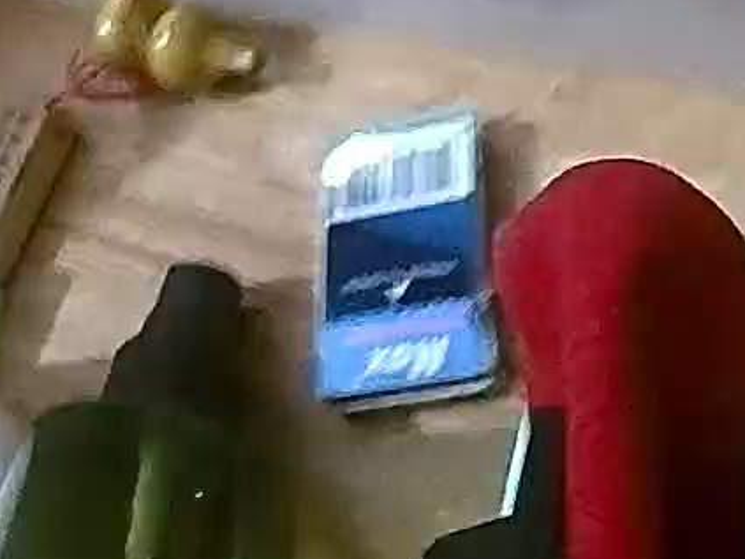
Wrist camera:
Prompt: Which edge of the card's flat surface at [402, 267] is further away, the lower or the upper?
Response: upper

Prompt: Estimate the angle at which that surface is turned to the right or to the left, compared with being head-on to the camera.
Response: 24° left

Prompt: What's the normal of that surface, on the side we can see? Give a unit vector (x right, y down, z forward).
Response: [-0.38, -0.46, -0.80]

